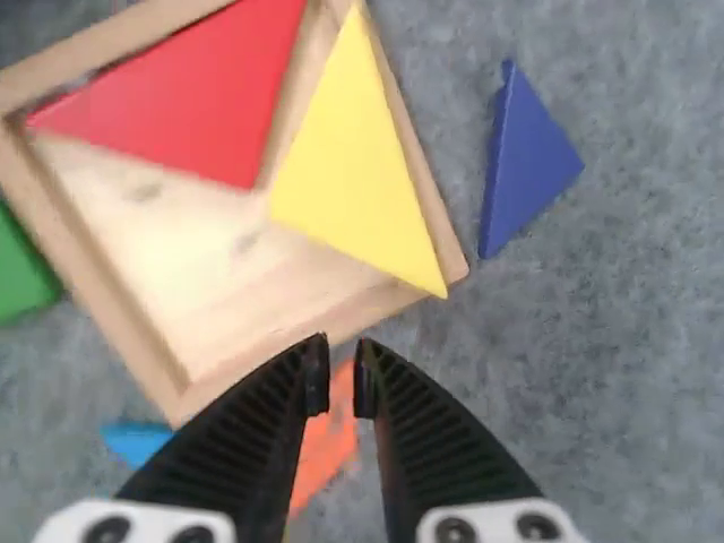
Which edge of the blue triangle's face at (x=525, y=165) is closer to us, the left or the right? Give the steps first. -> Normal (right, down, forward): x=0.16, y=0.30, z=-0.94
Result: Left.
